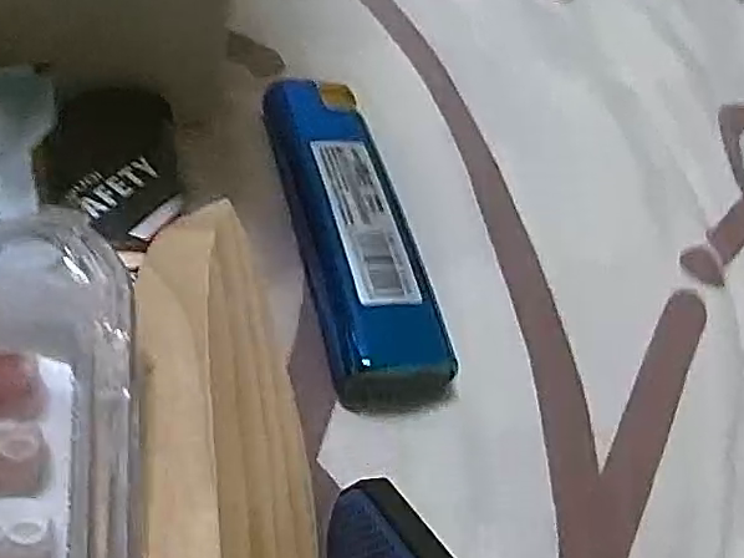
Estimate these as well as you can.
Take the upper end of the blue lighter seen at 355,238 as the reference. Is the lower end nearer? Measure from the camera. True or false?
True.

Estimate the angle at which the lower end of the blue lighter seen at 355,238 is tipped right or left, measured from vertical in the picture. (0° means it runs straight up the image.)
18 degrees right.

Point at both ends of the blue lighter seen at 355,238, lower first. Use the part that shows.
403,406 and 296,75

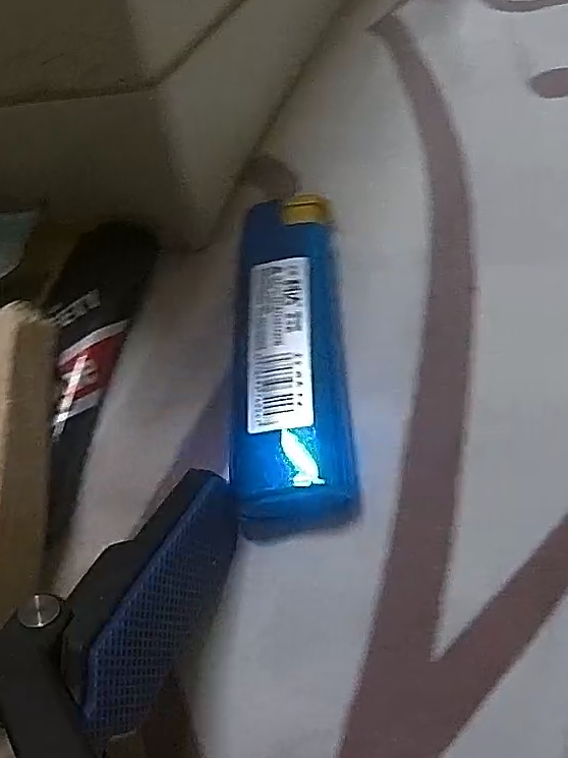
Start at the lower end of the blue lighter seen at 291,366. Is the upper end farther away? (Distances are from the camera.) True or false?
True.

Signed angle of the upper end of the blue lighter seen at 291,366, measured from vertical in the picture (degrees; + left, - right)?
1

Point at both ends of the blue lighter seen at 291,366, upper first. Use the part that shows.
294,194 and 298,538

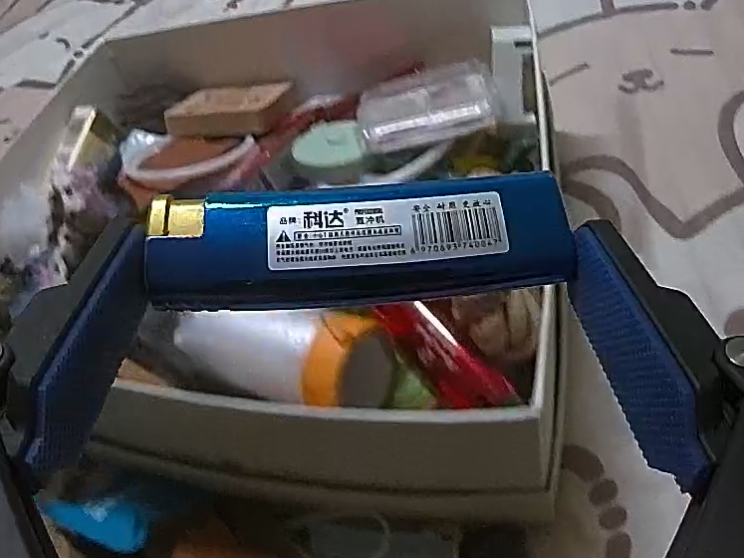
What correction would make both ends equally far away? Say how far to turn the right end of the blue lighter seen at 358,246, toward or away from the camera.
Turn it 1 degree toward the camera.

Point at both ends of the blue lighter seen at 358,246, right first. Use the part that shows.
571,220 and 144,258

